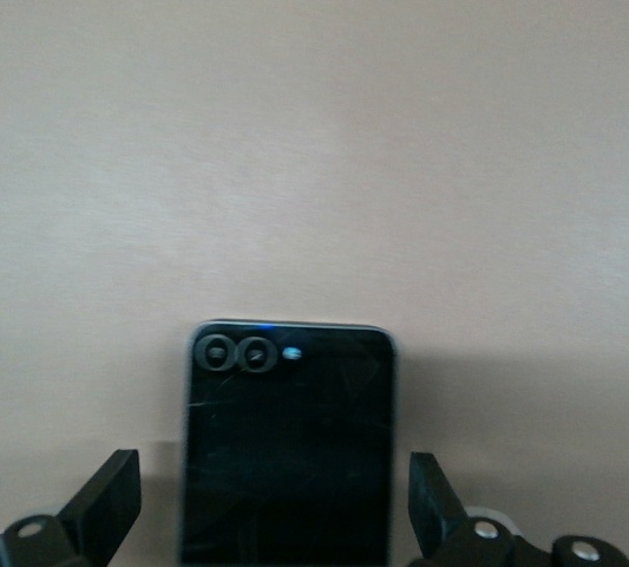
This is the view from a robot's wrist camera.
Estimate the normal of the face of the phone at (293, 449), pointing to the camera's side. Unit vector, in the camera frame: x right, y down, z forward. (0.07, -0.05, -1.00)
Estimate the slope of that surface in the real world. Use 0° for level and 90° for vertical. 1°
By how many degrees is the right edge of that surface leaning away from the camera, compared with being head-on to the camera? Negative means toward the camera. 2
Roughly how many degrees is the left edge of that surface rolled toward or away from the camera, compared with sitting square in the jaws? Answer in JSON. {"direction": "toward", "degrees": 3}
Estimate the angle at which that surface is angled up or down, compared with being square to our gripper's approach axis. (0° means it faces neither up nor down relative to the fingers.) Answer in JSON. {"direction": "up", "degrees": 7}
